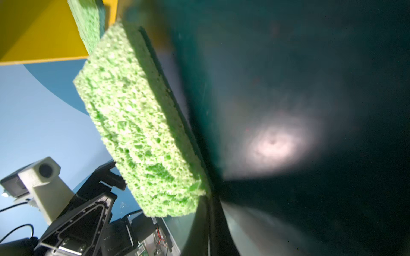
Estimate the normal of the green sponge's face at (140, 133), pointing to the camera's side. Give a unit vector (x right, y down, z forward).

(-0.34, 0.35, -0.88)

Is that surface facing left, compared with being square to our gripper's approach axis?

yes

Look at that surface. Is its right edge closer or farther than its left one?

closer

